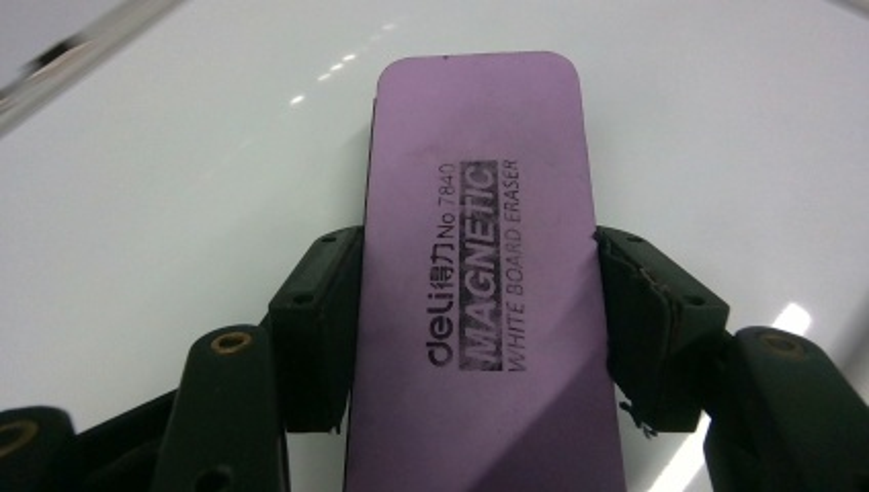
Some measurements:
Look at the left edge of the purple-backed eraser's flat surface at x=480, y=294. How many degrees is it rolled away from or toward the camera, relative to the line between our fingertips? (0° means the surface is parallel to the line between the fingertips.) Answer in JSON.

{"direction": "away", "degrees": 4}

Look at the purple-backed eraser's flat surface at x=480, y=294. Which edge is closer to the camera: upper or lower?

lower

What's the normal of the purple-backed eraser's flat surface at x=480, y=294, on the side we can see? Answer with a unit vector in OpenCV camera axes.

x=-0.07, y=-0.34, z=-0.94

